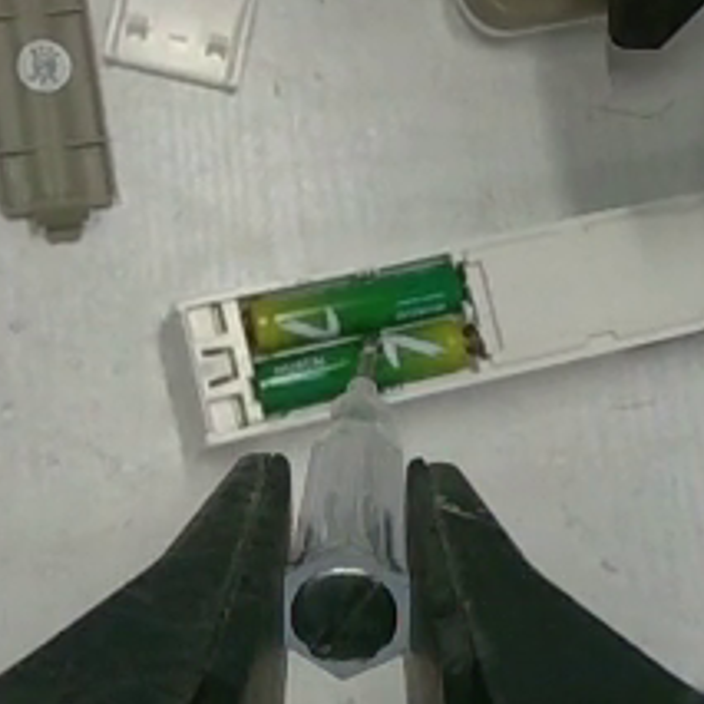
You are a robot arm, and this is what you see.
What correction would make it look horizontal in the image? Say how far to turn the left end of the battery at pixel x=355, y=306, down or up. Turn it up by 12°
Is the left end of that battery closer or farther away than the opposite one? Closer
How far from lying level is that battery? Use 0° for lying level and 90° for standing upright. 1°
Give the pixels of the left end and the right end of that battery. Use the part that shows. x=246, y=329 and x=463, y=283
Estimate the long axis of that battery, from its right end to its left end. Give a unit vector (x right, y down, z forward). [-0.95, 0.21, -0.24]
